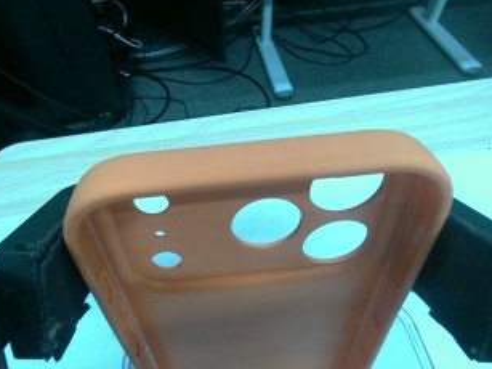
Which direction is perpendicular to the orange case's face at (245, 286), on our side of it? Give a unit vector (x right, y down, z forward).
(0.09, 0.58, -0.81)
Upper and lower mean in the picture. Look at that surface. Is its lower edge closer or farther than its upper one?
farther
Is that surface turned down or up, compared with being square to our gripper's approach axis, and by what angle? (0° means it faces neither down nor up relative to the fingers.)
17 degrees down
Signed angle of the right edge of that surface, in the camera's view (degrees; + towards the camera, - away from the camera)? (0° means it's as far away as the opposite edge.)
-7
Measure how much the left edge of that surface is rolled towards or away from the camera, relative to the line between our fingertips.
1 degree towards
